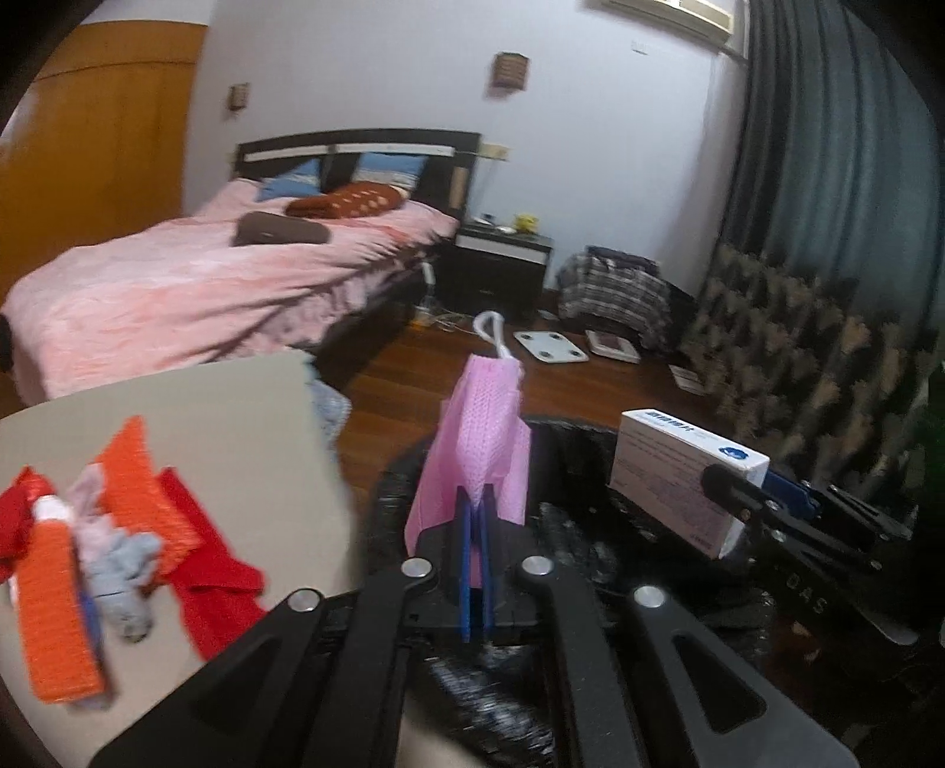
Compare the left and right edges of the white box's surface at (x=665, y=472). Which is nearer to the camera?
Right.
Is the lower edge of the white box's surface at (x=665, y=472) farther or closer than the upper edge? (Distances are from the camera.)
Farther.
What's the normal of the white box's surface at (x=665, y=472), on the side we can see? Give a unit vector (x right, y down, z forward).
(-0.93, 0.17, -0.31)
